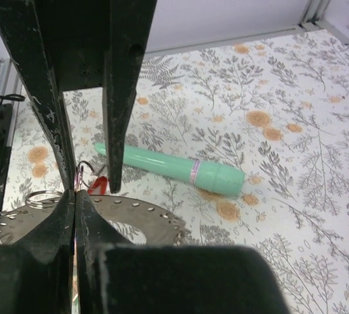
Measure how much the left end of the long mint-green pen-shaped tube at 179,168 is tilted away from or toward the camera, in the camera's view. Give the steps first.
Ends: left 122,154; right 242,185
Axis, right to left (right, down, forward): (-0.94, -0.24, 0.23)
Result: 12 degrees away
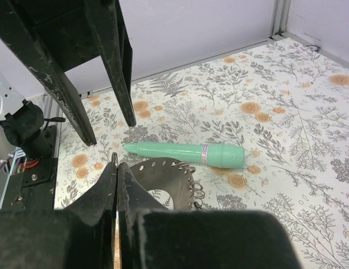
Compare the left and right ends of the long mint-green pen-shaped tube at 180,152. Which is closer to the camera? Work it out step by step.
Ends: right 244,158; left 124,146
Axis, left to right (right, down, forward): (0.95, 0.06, -0.32)
Result: right
